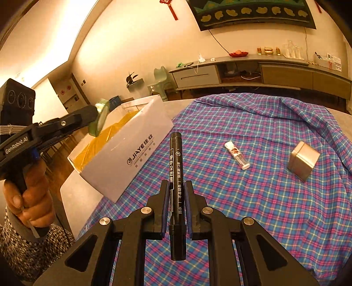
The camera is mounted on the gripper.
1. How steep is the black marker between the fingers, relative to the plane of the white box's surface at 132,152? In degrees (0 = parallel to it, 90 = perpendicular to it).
26 deg
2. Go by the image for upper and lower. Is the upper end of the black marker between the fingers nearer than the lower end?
no
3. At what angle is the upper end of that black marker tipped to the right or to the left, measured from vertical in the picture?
1 deg to the left
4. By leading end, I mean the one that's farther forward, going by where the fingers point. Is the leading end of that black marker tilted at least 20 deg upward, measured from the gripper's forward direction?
yes
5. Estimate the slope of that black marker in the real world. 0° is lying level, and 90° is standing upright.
14 deg
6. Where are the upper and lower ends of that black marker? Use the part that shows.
175,132 and 178,260
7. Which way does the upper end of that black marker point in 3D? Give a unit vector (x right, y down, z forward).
(-0.02, -0.80, 0.59)
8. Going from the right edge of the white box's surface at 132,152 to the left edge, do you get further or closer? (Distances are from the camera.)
closer
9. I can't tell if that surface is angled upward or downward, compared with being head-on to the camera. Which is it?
downward
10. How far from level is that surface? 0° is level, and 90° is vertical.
89 deg
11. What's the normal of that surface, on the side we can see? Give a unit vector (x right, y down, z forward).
(0.81, 0.10, -0.58)
